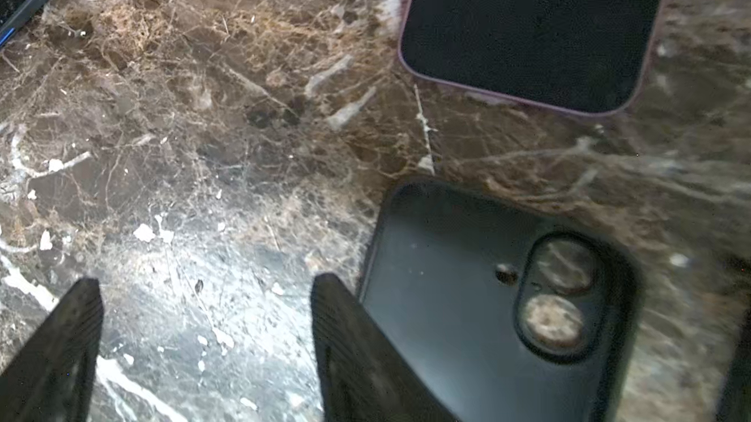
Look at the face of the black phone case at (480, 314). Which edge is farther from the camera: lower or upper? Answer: The lower edge.
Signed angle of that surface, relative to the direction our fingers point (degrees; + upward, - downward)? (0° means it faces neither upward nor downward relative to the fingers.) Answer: 31
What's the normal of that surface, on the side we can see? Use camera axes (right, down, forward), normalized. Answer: (0.02, 0.22, -0.98)
